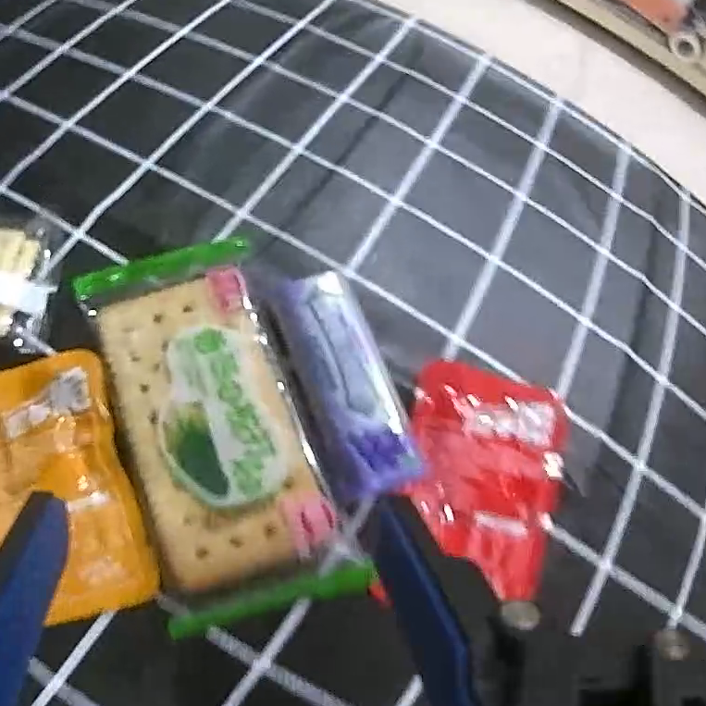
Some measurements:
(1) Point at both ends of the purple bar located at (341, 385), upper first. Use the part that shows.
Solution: (296, 270) and (382, 502)
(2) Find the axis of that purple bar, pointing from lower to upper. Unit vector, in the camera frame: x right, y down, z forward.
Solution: [-0.35, -0.89, 0.29]
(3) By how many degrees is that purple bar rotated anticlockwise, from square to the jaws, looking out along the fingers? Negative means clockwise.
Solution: 20
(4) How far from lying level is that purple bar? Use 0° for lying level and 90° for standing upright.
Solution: 1 degree
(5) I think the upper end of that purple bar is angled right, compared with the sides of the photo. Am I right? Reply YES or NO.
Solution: NO
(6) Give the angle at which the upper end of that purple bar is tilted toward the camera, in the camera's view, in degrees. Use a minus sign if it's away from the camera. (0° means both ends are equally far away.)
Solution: -15
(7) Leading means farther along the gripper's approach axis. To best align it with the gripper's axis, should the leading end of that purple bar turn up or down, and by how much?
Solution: turn it down by 53 degrees
